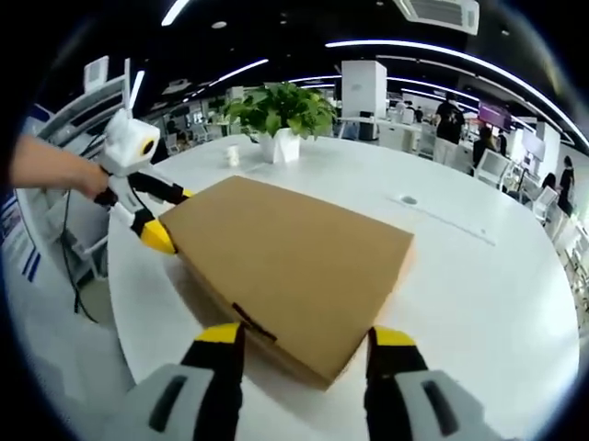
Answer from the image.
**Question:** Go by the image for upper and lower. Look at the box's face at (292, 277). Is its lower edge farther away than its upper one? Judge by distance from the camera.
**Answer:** No

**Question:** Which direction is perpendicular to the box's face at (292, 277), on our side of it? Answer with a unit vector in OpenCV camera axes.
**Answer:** x=-0.07, y=-0.82, z=-0.57

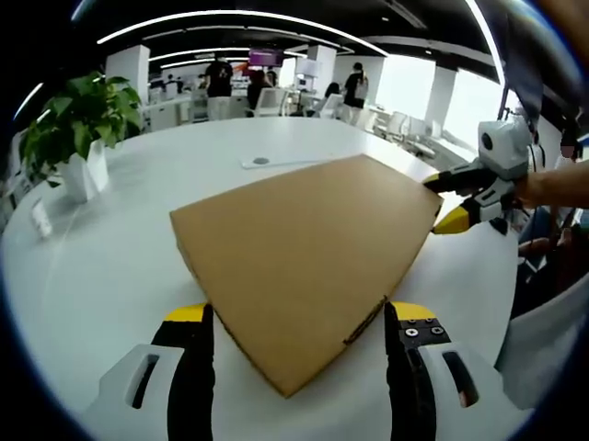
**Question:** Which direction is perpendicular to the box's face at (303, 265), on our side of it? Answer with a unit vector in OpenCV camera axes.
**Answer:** x=0.13, y=-0.75, z=-0.65

